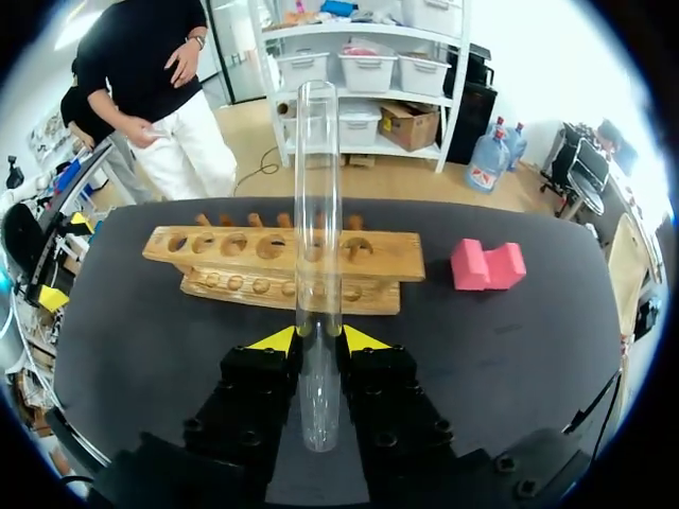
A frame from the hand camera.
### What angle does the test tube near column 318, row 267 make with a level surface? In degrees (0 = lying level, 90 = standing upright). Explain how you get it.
Ends: upper column 318, row 81; lower column 323, row 451
Axis, lower to upper (right, down, forward): [-0.02, -1.00, 0.02]
Up: [-0.01, -0.52, -0.85]
Result: 30°

